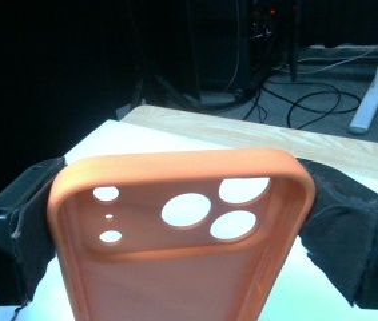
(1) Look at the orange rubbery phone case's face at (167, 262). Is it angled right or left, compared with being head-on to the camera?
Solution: right
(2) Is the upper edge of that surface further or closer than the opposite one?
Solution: closer
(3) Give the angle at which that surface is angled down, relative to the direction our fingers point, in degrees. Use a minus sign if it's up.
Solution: 10
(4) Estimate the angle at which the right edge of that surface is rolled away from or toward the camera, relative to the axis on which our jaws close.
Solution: 4 degrees away
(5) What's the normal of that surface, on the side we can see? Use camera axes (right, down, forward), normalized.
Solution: [0.19, 0.47, -0.86]
